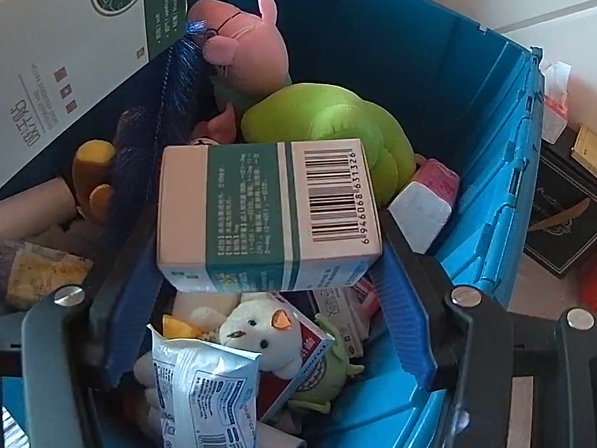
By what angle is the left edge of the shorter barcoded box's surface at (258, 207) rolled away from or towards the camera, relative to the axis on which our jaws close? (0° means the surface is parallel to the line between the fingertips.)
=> 1° away from the camera.
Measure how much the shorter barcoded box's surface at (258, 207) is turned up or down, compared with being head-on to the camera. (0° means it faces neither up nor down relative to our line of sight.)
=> 20° up.
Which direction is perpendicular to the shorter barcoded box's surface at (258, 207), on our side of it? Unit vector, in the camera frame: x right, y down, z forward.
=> (0.05, -0.30, -0.95)
